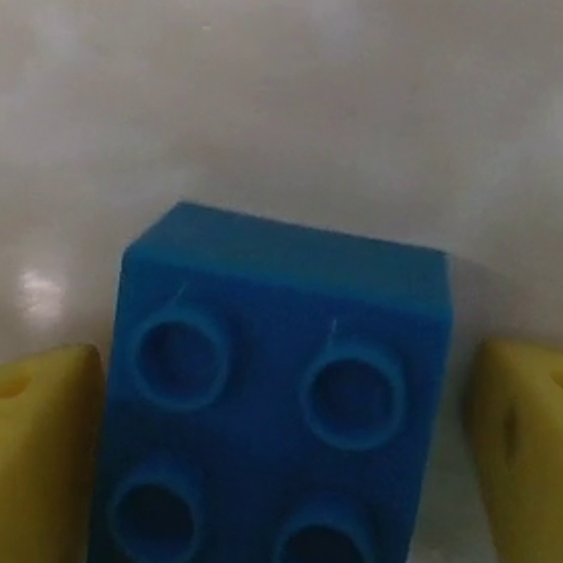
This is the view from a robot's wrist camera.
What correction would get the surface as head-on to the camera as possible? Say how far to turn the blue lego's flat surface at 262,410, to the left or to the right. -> Turn it 9 deg right
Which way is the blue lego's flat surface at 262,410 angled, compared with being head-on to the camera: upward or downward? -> Down
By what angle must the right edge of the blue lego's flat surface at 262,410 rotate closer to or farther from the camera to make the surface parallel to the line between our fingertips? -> Turn it 6 deg farther from the camera
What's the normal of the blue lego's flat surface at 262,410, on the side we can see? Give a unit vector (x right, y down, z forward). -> (-0.12, 0.34, -0.93)
